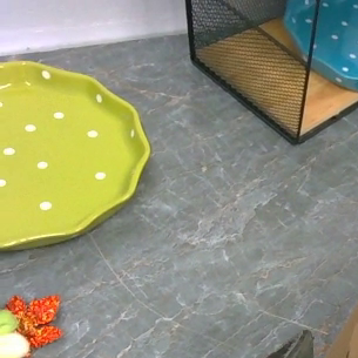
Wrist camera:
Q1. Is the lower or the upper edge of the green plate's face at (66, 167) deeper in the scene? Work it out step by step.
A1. Normal (right, down, forward): [-0.07, -0.65, -0.76]
Result: Upper

